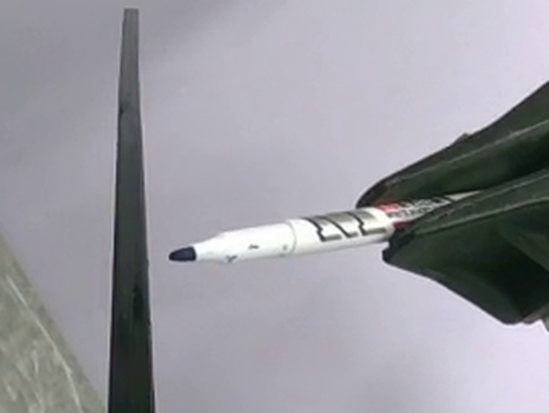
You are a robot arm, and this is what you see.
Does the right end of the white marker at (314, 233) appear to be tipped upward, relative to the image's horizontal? yep
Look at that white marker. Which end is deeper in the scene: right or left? the right end
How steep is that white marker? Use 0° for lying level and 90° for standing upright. 45°
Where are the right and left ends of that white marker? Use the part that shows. (469, 204) and (170, 261)
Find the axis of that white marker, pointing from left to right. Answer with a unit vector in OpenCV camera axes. [0.80, -0.12, 0.59]
